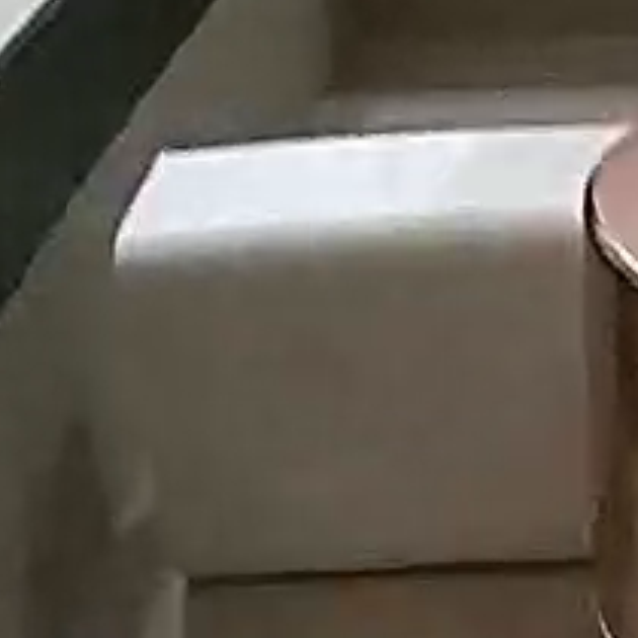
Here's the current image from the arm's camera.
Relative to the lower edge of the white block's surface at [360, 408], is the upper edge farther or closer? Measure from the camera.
Closer
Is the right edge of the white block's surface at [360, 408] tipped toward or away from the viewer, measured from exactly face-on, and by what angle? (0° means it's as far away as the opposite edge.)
Toward by 12°
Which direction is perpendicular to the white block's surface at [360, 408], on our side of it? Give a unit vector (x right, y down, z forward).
[-0.20, 0.47, -0.86]
